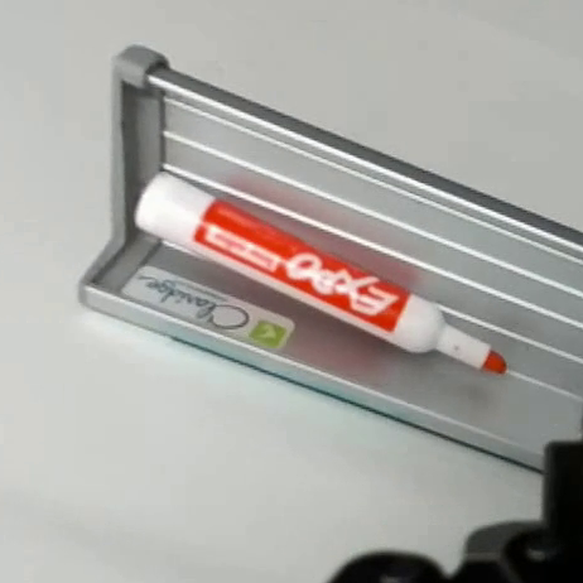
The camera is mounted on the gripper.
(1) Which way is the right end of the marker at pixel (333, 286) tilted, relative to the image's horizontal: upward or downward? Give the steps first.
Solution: Ends: right (506, 367); left (141, 195)
Result: Down.
